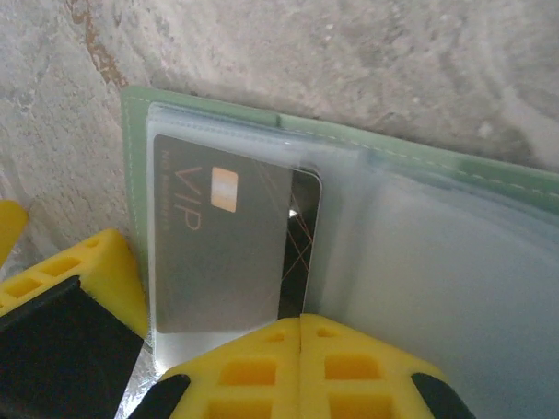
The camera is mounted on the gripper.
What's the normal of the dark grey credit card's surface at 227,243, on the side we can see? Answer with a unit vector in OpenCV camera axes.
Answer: [-0.52, 0.25, -0.81]
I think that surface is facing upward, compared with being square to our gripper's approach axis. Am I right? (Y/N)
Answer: Y
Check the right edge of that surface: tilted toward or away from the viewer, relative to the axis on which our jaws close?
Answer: toward
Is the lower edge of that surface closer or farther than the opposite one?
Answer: farther
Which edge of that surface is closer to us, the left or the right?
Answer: right
